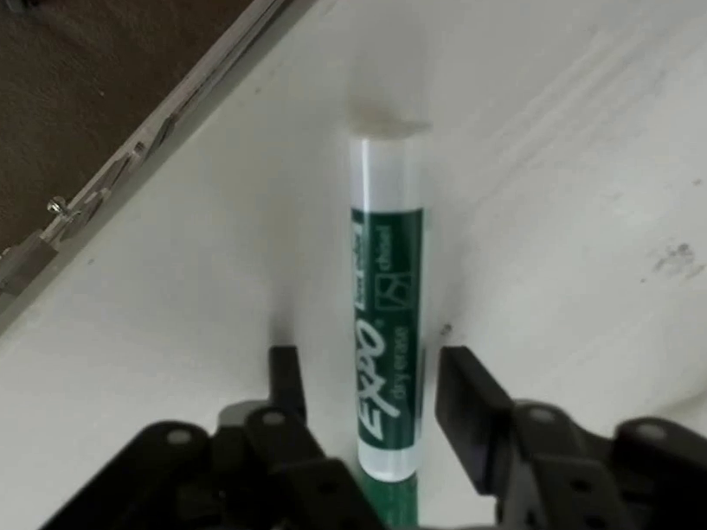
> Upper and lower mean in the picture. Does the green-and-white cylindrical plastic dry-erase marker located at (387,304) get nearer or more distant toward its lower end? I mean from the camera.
More distant
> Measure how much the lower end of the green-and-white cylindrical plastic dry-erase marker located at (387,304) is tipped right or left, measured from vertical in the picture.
Right by 1 degree
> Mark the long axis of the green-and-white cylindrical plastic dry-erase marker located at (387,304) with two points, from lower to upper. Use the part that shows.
(390,481) and (385,126)
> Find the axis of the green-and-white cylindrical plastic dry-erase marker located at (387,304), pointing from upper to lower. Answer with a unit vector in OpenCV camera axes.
(0.04, 0.92, 0.39)
